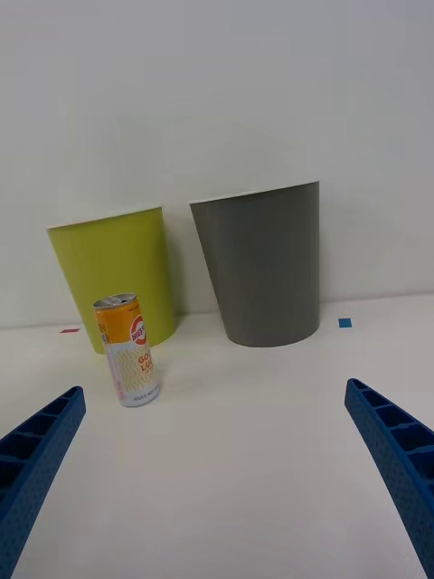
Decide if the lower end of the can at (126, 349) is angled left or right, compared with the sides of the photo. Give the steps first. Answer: Ends: lower (139, 405); upper (113, 295)
Result: Right.
